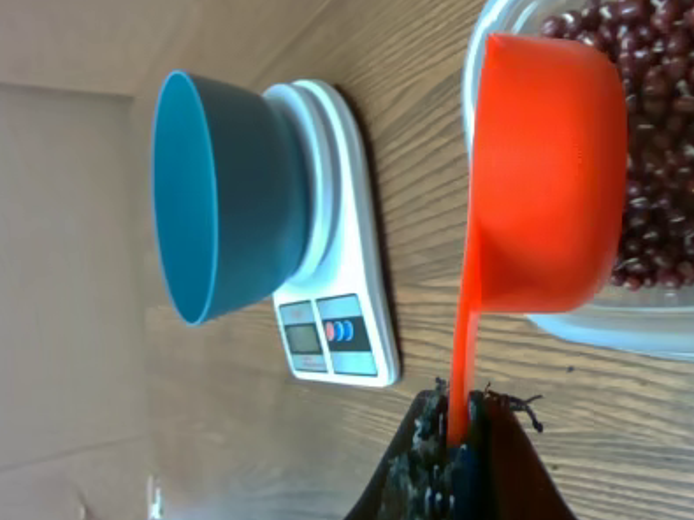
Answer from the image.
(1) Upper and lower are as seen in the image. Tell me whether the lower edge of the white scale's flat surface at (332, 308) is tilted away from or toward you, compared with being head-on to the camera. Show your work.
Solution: Normal (right, down, forward): [-0.86, 0.21, -0.47]
Result: away from me
